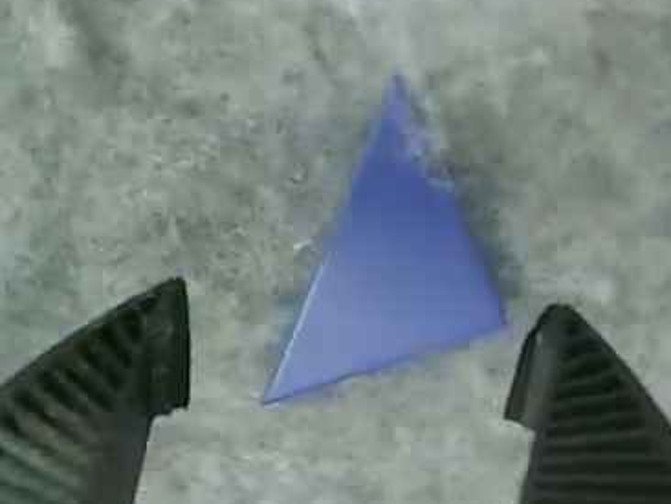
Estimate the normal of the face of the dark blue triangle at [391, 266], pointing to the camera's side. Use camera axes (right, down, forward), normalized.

x=-0.13, y=0.28, z=-0.95

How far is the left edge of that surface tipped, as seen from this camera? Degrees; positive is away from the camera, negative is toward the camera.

4

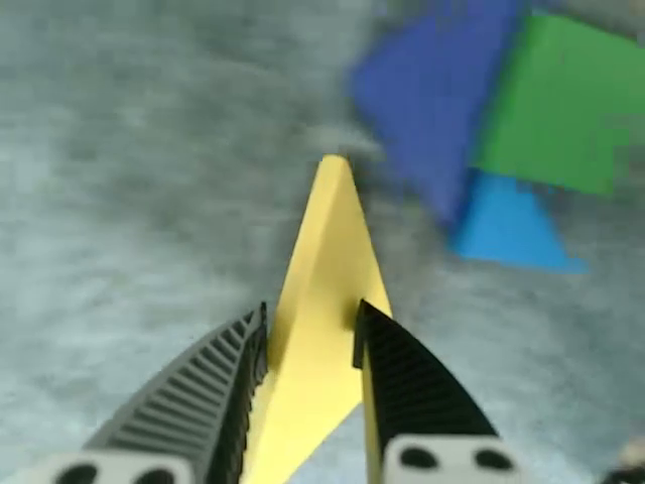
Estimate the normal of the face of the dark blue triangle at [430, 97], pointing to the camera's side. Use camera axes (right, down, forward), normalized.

x=0.11, y=0.45, z=-0.89

